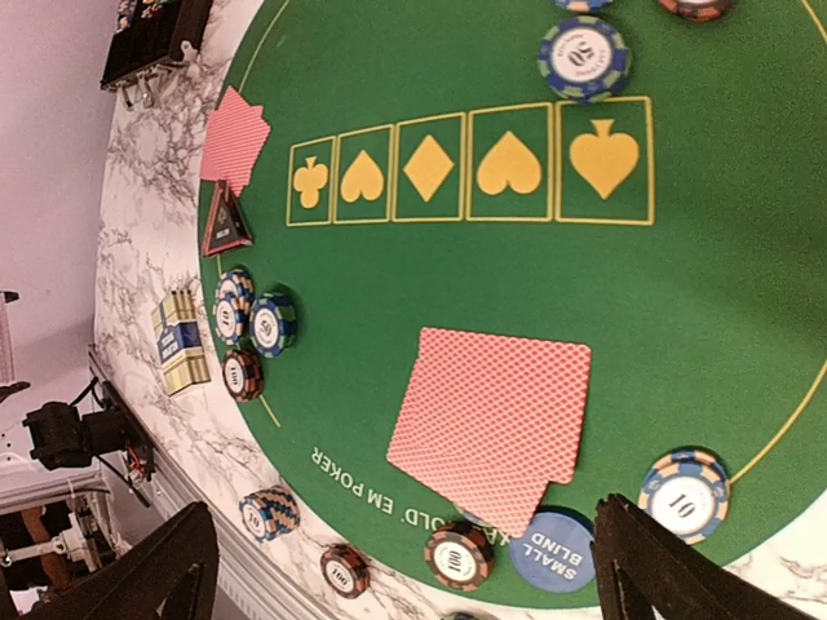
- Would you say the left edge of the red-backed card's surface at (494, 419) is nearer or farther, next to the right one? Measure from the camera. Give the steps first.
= Normal (right, down, forward): (-0.59, -0.04, -0.81)
Result: Farther.
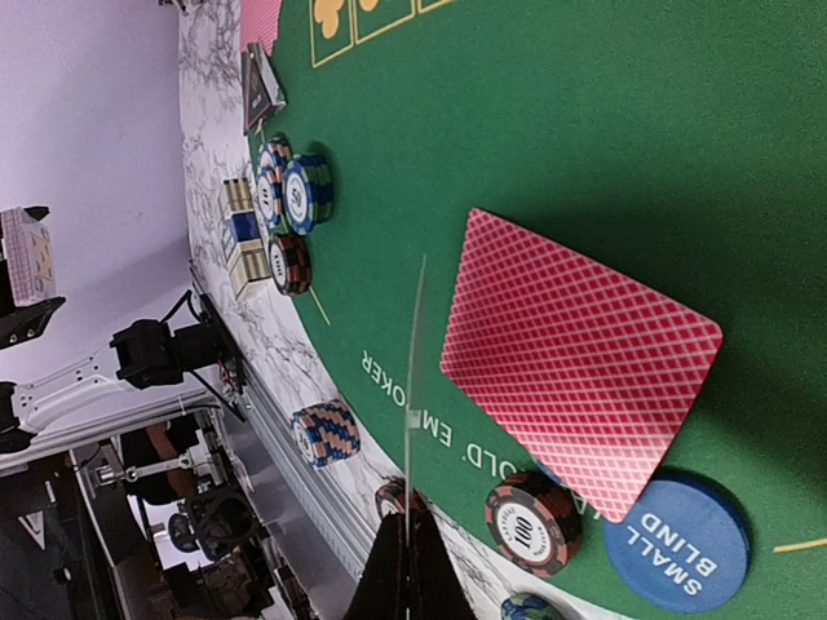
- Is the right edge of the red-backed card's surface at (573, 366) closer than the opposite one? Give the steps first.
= Normal (right, down, forward): (-0.83, 0.16, -0.54)
Result: Yep.
